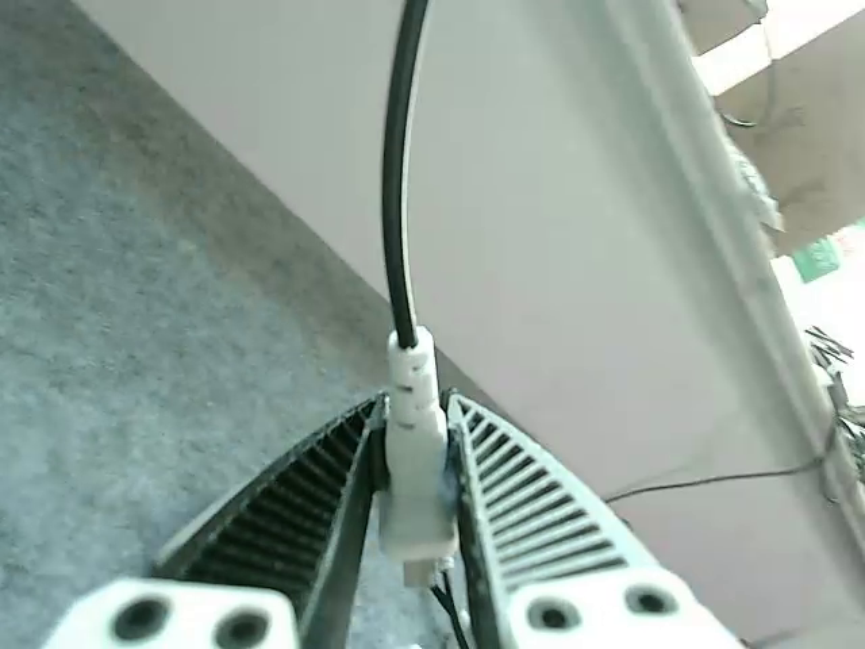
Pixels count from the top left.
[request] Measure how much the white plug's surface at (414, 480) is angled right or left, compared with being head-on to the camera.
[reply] Left by 7°.
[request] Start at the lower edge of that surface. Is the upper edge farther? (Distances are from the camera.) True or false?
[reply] False.
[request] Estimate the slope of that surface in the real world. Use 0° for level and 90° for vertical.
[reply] 84°.
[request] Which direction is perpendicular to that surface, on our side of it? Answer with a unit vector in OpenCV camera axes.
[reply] [-0.08, 0.20, -0.98]
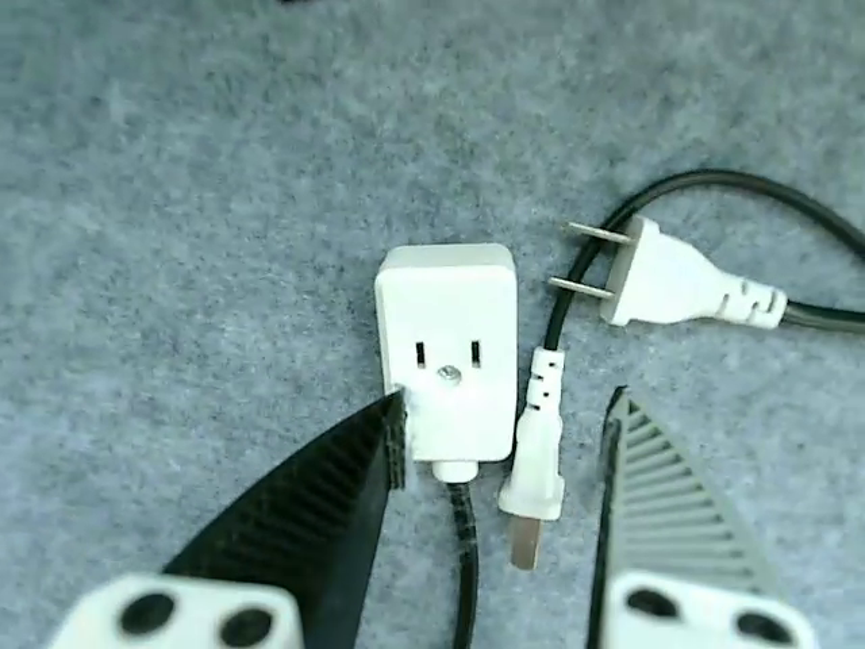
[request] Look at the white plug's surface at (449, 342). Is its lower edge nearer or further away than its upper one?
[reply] Further away.
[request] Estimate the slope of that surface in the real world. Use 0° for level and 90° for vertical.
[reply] 9°.
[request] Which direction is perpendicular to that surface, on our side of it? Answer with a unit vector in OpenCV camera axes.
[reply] [-0.07, 0.42, -0.91]
